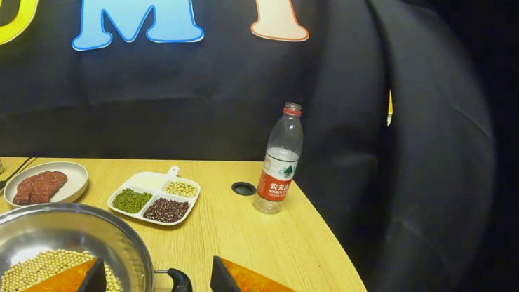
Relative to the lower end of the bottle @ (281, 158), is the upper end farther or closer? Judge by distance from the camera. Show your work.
Ends: upper (293, 103); lower (263, 212)
Axis, lower to upper (right, down, forward): x=0.22, y=-0.97, z=-0.14
Result: Closer
